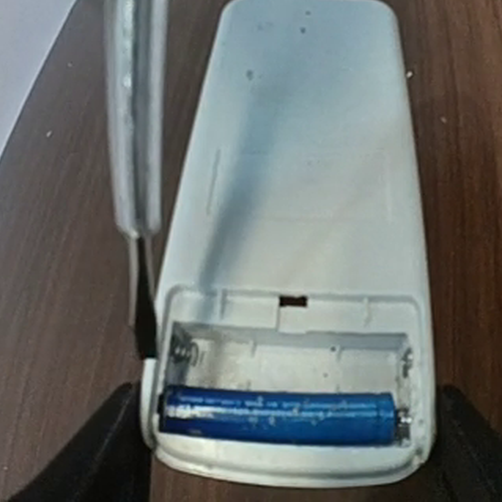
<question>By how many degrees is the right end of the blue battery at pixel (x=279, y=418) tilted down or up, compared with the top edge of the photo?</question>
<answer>3 deg down</answer>
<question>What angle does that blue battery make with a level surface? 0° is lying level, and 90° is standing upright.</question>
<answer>39 deg</answer>
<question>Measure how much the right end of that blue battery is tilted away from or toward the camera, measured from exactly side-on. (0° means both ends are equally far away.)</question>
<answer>2 deg toward</answer>
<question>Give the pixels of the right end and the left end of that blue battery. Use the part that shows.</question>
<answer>(x=397, y=420) and (x=161, y=408)</answer>
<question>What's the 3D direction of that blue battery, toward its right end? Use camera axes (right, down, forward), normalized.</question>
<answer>x=0.99, y=0.05, z=-0.10</answer>
